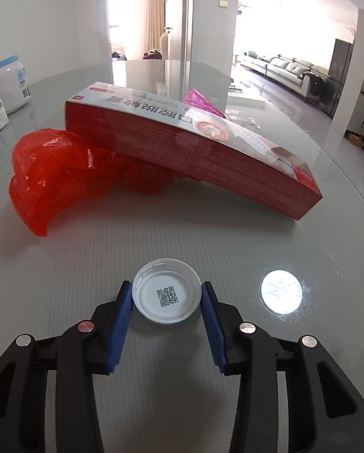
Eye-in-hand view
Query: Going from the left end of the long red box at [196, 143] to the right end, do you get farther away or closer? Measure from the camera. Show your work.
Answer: Ends: right [318, 205]; left [64, 105]
Axis, left to right (right, down, forward): x=0.93, y=0.32, z=0.19
Result: Farther away
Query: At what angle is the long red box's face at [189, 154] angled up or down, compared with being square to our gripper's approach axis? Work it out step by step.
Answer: Normal (right, down, forward): x=-0.11, y=0.76, z=-0.65
Fingers: x=-0.08, y=-0.23, z=0.97
Result: 36 degrees down
